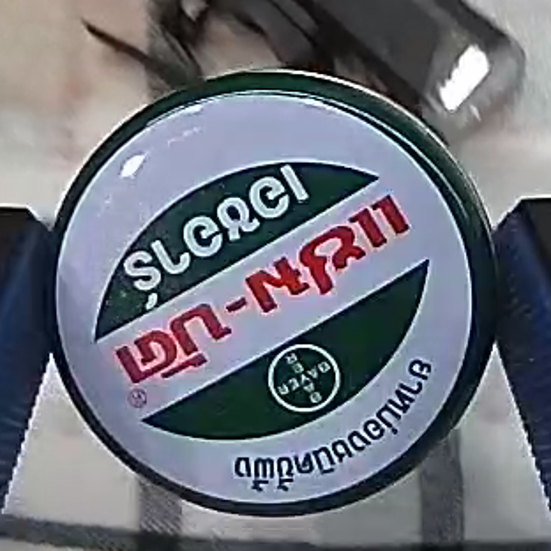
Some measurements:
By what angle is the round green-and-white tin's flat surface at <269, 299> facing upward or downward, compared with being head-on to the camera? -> Downward by 7 degrees
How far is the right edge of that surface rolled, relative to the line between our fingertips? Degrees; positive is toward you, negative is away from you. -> 8
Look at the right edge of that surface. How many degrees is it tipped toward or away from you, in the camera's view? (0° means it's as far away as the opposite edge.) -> Toward me by 8 degrees
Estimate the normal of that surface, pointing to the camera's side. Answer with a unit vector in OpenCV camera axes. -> [-0.13, 0.10, -0.99]
